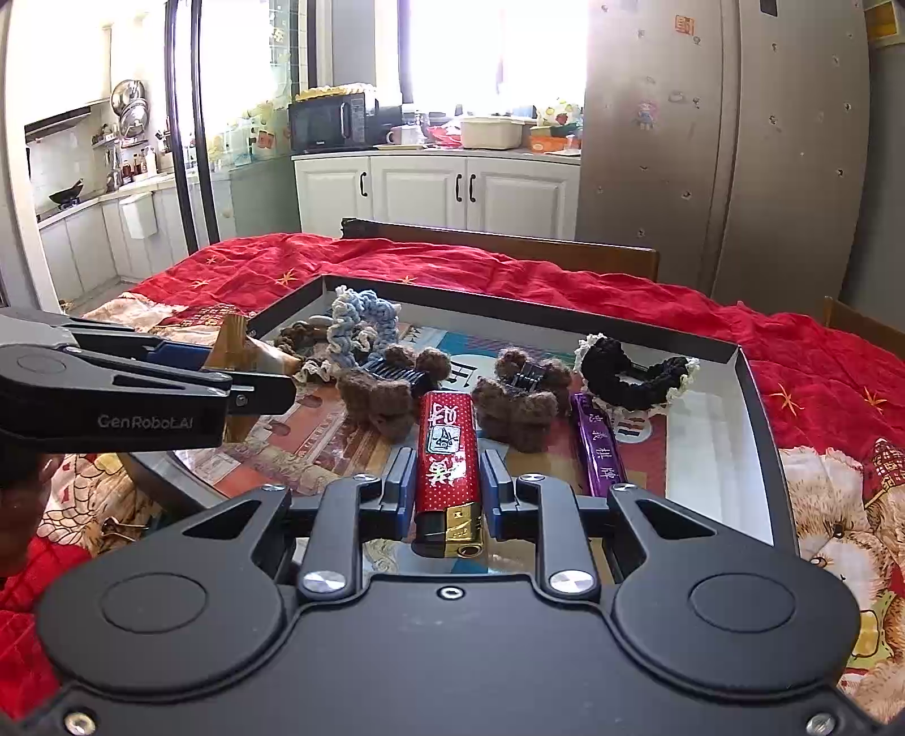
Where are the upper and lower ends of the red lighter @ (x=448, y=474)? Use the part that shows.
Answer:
(x=447, y=390) and (x=450, y=557)
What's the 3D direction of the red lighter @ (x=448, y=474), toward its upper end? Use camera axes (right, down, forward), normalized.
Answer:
[-0.02, -0.55, 0.84]
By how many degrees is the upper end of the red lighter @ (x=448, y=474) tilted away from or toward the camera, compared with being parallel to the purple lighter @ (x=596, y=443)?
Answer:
2 degrees away from the camera
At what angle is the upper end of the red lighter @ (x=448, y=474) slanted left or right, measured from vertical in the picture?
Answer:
1 degree left
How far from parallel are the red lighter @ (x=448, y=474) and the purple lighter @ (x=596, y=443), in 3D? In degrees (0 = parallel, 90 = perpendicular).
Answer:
4 degrees
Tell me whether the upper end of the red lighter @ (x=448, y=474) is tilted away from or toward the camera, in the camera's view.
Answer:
Away from the camera
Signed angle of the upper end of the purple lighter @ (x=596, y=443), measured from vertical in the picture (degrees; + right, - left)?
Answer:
-17
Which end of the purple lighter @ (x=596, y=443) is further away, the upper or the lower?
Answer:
The upper end
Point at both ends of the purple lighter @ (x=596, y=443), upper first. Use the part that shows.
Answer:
(x=580, y=392) and (x=611, y=495)
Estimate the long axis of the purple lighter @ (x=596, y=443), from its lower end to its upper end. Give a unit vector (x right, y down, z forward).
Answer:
[0.03, -0.58, 0.82]
